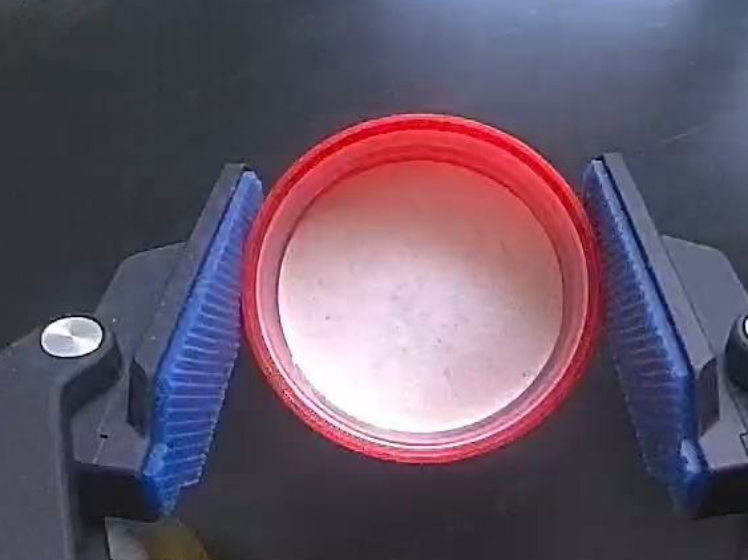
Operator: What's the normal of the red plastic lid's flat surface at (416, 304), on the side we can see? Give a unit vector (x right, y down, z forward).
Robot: (0.04, -0.12, -0.99)
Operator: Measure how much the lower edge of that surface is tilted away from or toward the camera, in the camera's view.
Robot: Toward by 5°.
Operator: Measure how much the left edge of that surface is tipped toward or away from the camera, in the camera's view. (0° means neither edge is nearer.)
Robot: Toward by 5°.
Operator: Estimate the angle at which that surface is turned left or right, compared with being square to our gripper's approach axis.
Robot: Right by 5°.
